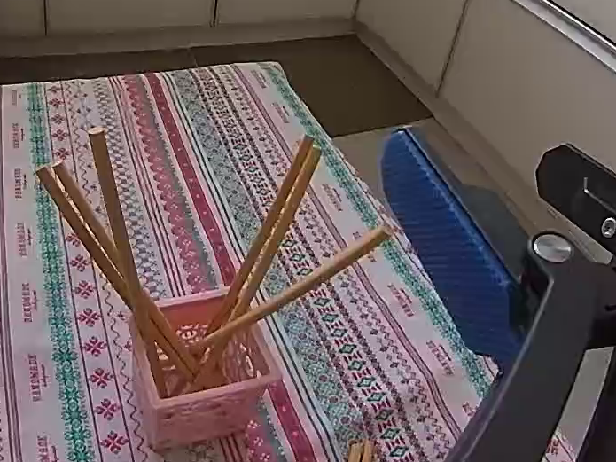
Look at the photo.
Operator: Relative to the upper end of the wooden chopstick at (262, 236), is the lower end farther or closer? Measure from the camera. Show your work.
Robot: Ends: lower (211, 333); upper (308, 136)
Axis, upper to lower (right, down, forward): [-0.41, 0.89, 0.20]
Result: Farther.
